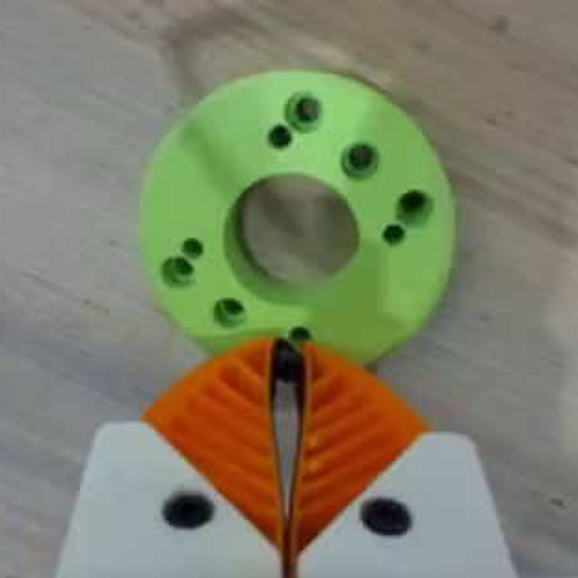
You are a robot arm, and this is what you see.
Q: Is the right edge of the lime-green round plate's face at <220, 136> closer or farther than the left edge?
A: Closer
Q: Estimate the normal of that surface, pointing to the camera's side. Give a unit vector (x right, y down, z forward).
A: (-0.10, 0.34, -0.94)
